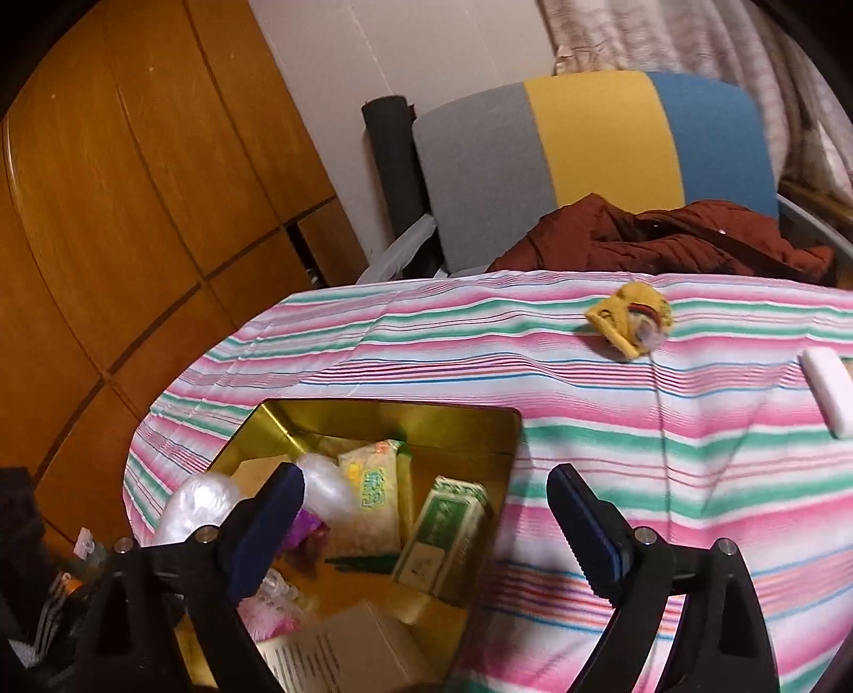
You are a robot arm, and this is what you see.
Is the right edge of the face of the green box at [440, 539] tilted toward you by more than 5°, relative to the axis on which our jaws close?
yes
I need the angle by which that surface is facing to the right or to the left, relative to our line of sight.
to the left by 21°
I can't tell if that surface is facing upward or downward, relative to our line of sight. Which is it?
upward
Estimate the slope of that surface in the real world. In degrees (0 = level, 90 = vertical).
1°
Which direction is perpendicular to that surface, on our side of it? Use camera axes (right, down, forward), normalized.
x=-0.37, y=-0.77, z=-0.52
